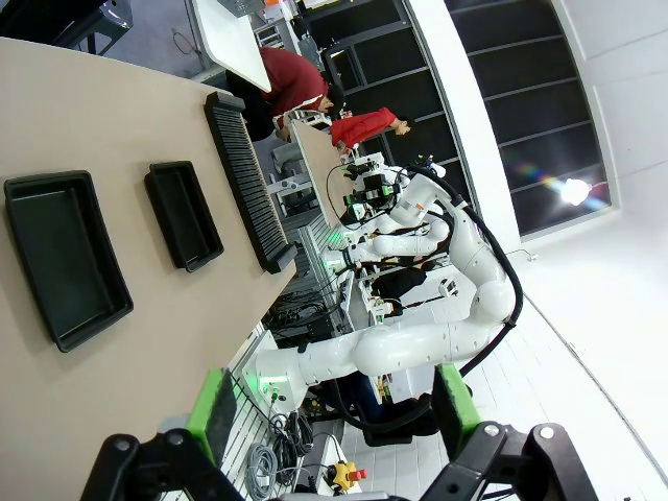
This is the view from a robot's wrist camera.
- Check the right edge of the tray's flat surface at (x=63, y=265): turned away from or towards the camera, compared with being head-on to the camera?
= Away.
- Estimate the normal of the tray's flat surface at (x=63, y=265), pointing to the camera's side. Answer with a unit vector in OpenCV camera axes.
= [0.94, -0.27, -0.22]
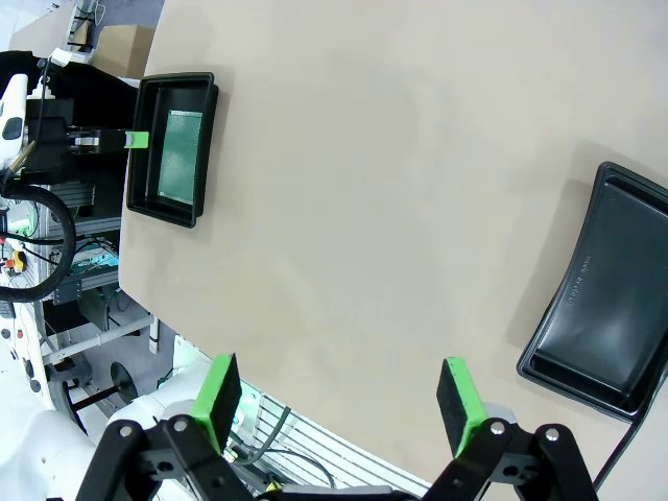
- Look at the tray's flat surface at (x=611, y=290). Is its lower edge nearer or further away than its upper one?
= Further away.
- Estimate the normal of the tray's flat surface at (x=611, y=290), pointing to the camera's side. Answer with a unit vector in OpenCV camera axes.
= [-0.47, 0.15, -0.87]
